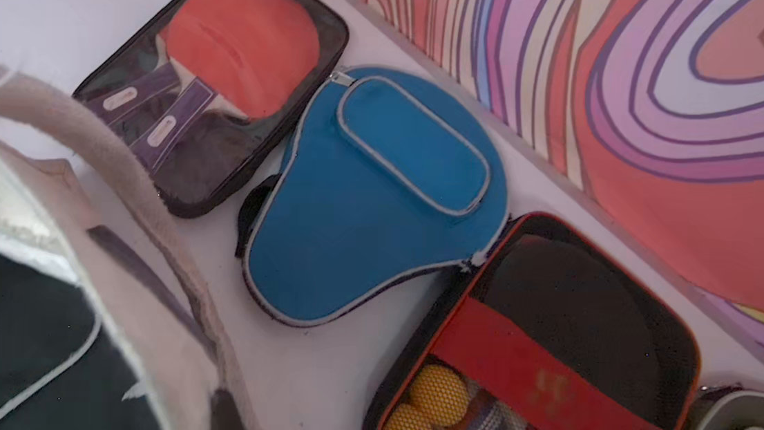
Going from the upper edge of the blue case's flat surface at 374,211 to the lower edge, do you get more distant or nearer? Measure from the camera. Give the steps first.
Normal (right, down, forward): [0.38, -0.32, -0.87]
Result: Nearer

